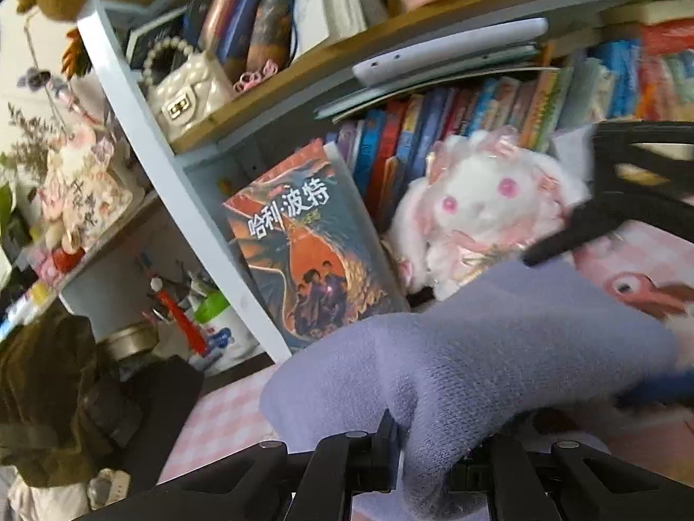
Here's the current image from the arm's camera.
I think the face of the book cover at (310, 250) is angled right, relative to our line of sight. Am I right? No
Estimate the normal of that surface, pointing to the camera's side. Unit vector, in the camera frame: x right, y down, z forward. [-0.44, 0.24, -0.86]
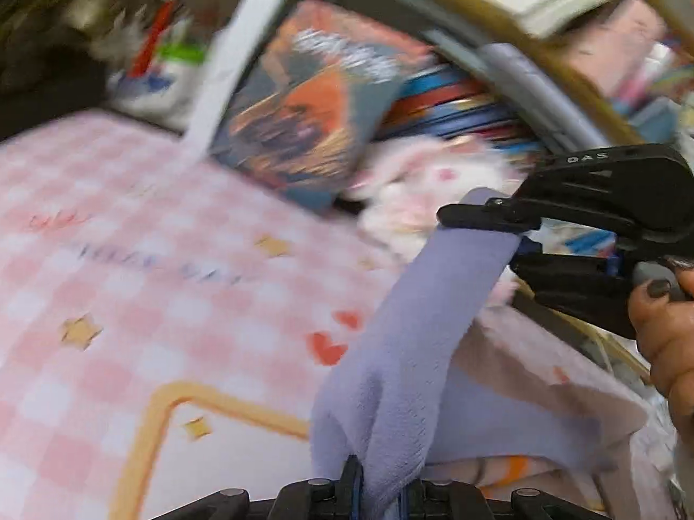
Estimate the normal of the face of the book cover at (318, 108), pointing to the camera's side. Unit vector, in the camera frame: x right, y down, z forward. [-0.13, 0.14, -0.98]
